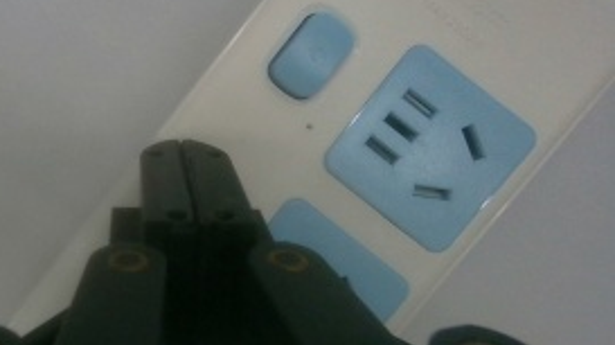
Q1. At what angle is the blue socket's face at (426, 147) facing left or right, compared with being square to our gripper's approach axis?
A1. 3 degrees left

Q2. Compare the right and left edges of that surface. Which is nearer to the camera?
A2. The left edge

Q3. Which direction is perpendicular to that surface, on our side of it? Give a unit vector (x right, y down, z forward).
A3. x=0.28, y=0.09, z=-0.96

